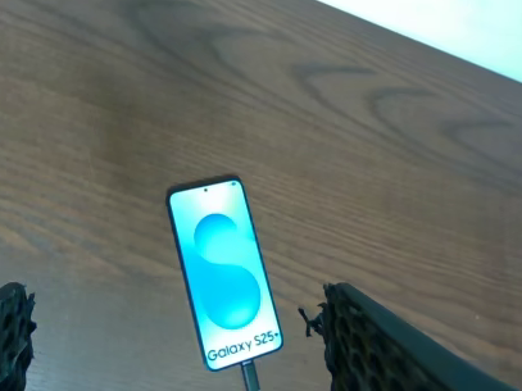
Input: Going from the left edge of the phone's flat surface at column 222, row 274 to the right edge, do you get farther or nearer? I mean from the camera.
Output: farther
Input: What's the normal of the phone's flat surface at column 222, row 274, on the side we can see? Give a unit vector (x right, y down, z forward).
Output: (0.42, -0.16, -0.90)
